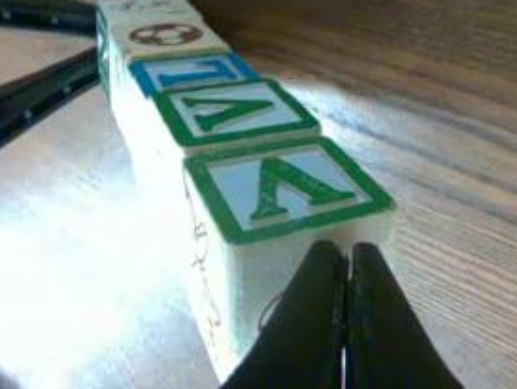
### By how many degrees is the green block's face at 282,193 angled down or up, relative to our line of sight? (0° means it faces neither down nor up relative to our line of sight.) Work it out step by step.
Normal (right, down, forward): [0.01, -0.85, -0.52]
Result: Up by 59 deg

